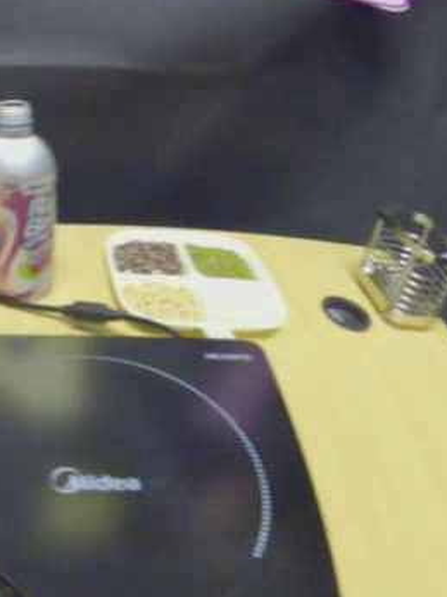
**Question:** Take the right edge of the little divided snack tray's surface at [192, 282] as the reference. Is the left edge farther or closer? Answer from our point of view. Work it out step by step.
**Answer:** Normal (right, down, forward): (0.19, -0.79, -0.59)
Result: closer

